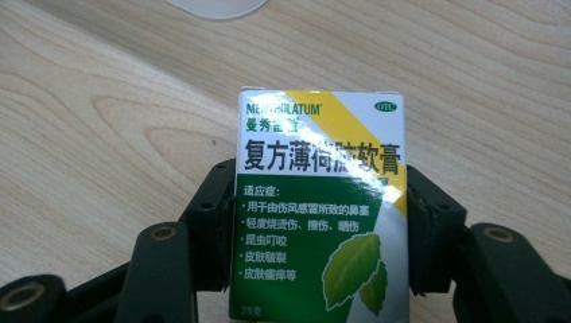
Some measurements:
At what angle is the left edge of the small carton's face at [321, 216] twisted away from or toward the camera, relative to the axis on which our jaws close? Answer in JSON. {"direction": "away", "degrees": 1}
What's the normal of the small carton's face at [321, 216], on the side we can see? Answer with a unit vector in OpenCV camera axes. x=-0.01, y=-0.13, z=-0.99
